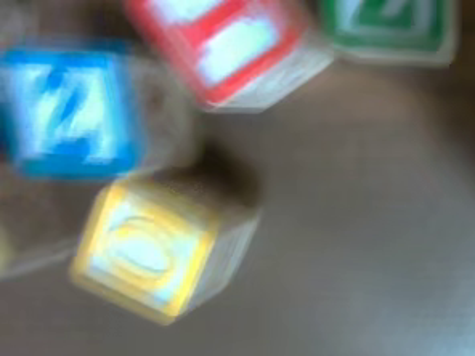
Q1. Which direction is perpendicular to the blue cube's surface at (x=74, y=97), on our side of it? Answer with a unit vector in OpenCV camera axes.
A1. (-0.39, 0.08, -0.92)

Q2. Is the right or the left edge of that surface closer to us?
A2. the right edge

